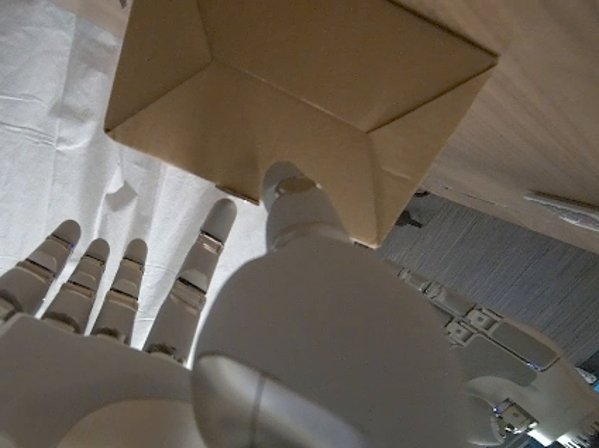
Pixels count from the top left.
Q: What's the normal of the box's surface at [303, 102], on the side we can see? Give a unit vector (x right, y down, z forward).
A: x=0.37, y=0.30, z=-0.88
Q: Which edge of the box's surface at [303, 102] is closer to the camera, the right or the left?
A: left
